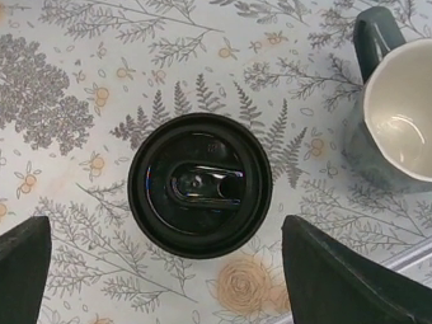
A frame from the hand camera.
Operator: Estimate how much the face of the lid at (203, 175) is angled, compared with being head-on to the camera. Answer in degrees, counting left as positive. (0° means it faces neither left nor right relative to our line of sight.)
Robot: 5
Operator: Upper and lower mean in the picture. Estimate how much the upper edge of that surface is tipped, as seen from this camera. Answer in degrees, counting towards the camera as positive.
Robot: -7
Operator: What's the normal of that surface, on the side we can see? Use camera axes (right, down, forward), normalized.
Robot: x=-0.07, y=-0.15, z=-0.99
